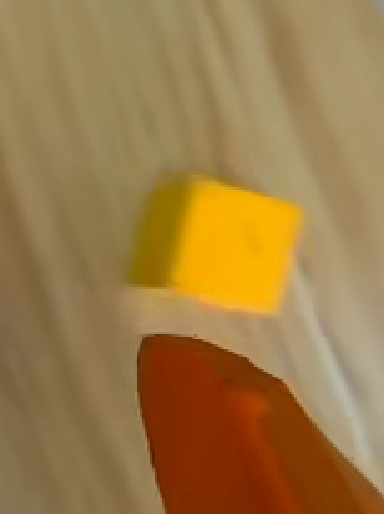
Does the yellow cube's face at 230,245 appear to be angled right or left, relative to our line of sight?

right

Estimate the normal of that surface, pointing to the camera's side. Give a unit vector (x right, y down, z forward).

(0.44, 0.01, -0.90)

